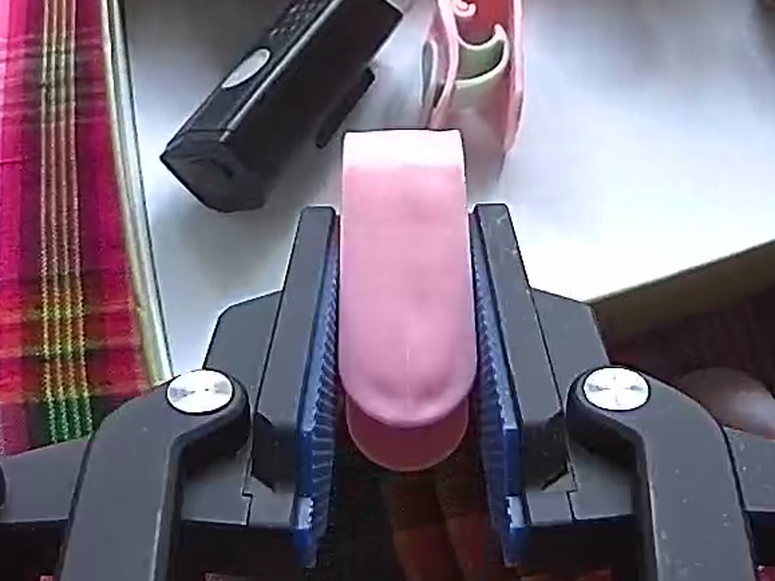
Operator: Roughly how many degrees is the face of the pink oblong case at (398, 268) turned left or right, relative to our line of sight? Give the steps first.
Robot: Normal (right, down, forward): x=-0.07, y=-0.40, z=-0.91
Result: Left by 3°
